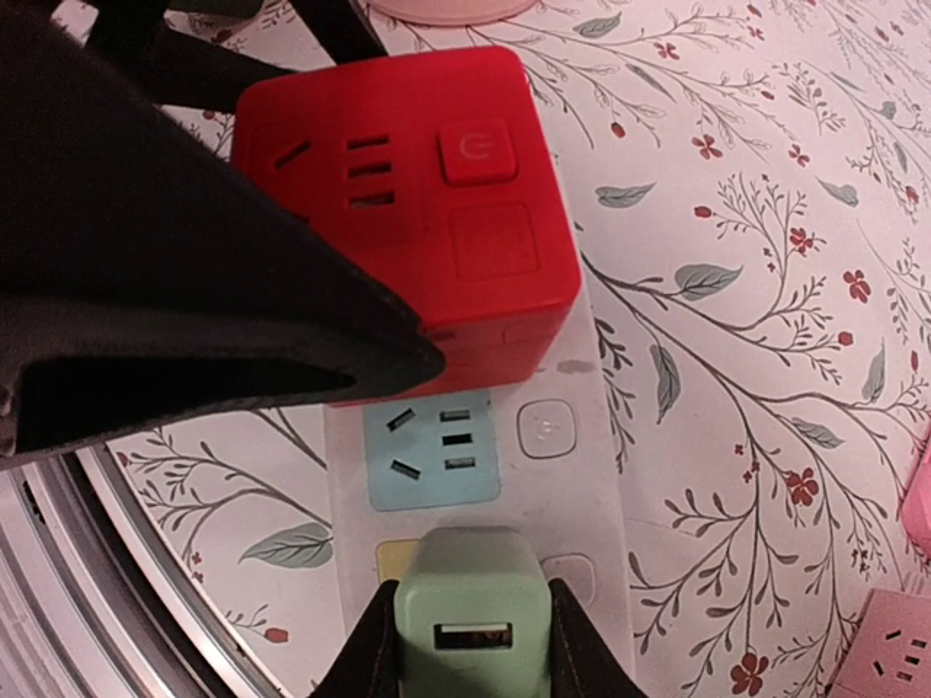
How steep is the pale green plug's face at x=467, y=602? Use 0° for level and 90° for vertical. 7°.
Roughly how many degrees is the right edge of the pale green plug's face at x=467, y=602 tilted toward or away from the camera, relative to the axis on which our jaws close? 0°.
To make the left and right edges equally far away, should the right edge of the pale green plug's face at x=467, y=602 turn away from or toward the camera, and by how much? Turn it away from the camera by 1°.
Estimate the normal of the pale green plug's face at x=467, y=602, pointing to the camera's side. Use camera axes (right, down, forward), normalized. [-0.02, -0.14, -0.99]
